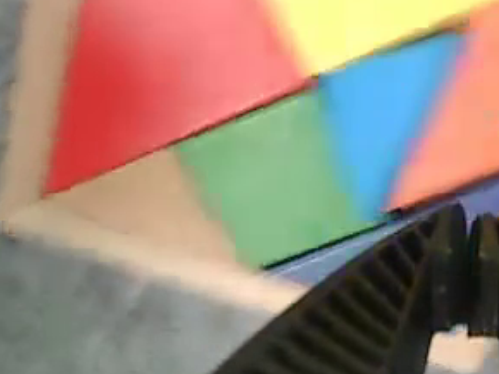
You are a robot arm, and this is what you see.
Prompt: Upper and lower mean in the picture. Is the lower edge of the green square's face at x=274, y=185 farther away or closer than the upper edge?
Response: farther away

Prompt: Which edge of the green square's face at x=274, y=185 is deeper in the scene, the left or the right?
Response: left

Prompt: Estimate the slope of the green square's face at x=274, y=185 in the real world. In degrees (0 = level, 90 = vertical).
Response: 3 degrees

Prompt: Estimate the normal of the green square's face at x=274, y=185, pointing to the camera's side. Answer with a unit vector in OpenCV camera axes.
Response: x=-0.36, y=0.49, z=-0.79

